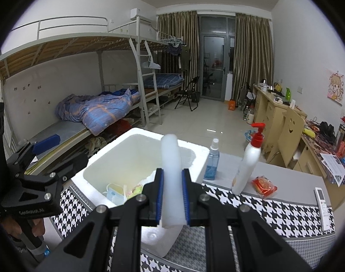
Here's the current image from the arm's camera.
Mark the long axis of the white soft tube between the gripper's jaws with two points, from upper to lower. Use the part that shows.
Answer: (170, 134) and (174, 227)
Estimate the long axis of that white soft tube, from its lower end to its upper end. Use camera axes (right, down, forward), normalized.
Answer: [-0.03, -0.67, 0.74]
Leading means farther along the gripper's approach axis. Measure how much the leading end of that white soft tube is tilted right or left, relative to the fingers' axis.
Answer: 2 degrees left
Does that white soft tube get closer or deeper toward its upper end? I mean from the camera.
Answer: Deeper
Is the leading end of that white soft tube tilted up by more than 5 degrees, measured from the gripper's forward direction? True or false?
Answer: True
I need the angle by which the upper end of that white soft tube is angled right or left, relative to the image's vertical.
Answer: 2 degrees left
